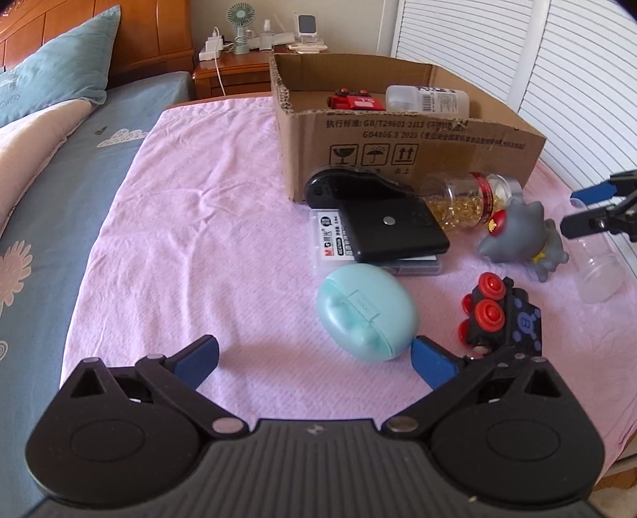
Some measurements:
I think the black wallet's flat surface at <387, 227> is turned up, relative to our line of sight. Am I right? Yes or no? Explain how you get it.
Normal (right, down, forward): [0.05, -0.61, -0.79]
Result: yes

